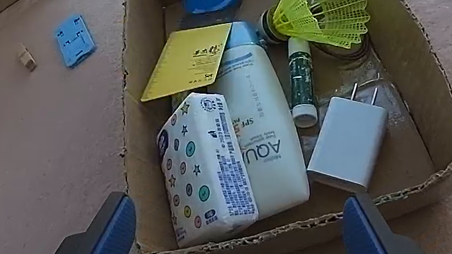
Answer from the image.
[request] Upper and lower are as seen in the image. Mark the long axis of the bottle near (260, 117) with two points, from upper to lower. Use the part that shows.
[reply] (231, 23) and (288, 211)
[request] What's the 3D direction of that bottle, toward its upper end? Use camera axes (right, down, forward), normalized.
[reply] x=-0.19, y=-0.81, z=0.55
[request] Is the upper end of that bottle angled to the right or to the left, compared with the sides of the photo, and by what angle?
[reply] 17 deg left
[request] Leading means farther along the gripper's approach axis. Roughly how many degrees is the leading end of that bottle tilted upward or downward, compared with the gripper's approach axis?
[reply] 37 deg up
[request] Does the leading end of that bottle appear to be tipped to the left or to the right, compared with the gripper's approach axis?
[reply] Left
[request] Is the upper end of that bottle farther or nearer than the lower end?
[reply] Farther
